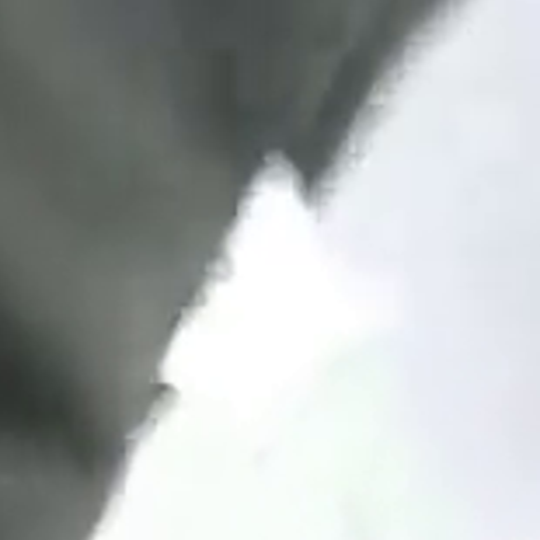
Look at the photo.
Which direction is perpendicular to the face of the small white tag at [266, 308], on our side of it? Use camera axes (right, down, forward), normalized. x=0.66, y=0.37, z=-0.65
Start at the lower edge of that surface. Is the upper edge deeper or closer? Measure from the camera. closer
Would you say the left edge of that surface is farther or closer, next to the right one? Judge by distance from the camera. closer
